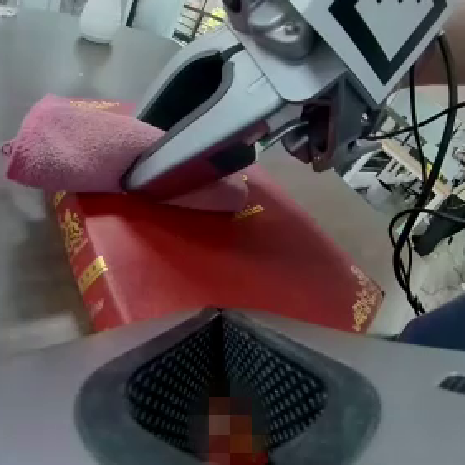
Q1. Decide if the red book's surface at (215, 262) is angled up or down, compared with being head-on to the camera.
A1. up

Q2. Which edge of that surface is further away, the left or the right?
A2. right

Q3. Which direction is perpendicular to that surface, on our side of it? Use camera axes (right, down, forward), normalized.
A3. (0.40, -0.63, -0.67)

